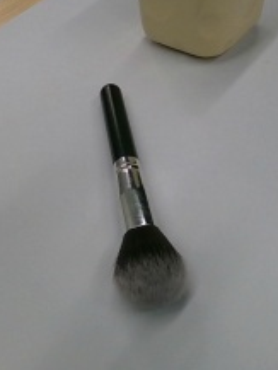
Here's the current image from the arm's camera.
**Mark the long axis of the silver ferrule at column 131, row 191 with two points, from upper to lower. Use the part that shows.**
column 124, row 156 and column 139, row 227

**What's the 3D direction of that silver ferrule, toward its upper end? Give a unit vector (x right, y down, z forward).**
x=-0.17, y=-0.76, z=0.63

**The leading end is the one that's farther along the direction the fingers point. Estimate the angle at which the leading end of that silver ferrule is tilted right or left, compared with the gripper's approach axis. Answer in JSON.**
{"direction": "left", "degrees": 8}

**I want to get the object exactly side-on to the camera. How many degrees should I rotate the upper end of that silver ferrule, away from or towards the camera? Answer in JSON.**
{"turn": "towards", "degrees": 38}

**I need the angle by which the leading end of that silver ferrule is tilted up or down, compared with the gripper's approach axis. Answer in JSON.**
{"direction": "up", "degrees": 30}

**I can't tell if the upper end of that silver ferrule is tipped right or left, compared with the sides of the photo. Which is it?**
Left

